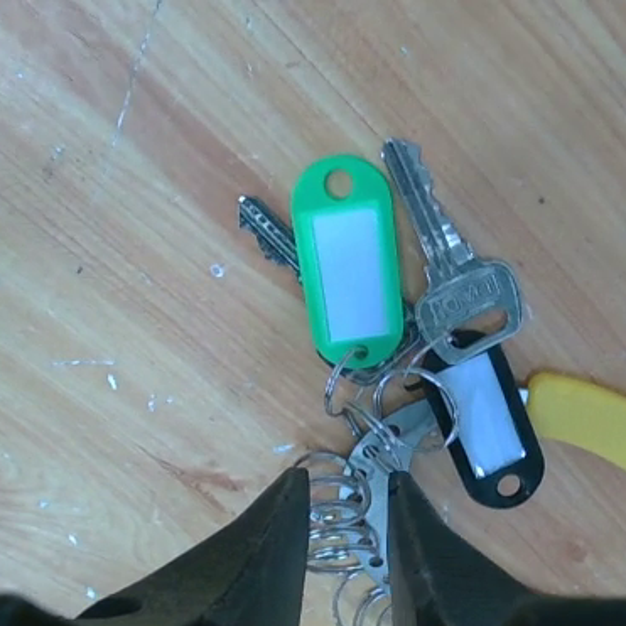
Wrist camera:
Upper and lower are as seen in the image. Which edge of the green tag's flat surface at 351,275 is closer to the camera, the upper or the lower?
upper
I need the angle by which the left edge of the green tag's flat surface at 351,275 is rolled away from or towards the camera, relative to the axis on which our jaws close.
6° towards
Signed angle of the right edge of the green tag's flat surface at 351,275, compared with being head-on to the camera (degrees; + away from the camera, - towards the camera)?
4
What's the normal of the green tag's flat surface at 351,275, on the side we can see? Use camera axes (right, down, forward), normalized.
(0.02, 0.32, -0.95)
